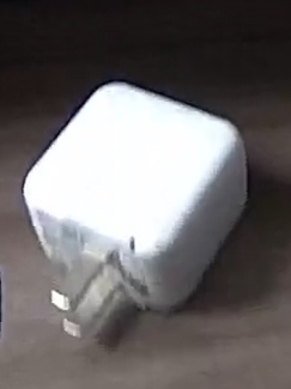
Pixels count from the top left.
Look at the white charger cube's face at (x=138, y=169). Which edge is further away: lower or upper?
The upper edge
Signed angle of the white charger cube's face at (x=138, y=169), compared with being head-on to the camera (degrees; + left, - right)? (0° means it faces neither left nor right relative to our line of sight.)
11
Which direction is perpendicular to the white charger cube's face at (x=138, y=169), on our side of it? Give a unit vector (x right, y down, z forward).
[-0.15, -0.56, -0.81]
